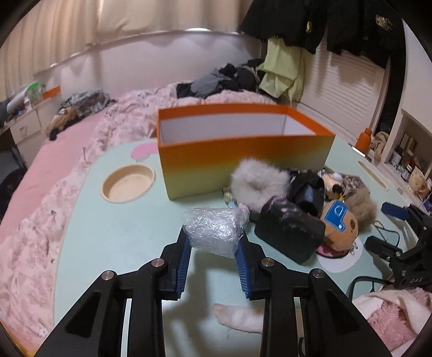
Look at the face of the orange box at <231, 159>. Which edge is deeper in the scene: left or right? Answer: right
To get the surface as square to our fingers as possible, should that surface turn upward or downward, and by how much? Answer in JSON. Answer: {"turn": "up", "degrees": 28}
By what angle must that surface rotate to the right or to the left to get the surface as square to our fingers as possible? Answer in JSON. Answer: {"turn": "left", "degrees": 17}
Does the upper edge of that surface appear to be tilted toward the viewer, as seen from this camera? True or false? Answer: true
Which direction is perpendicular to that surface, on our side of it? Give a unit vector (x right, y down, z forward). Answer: [0.27, 0.64, -0.72]
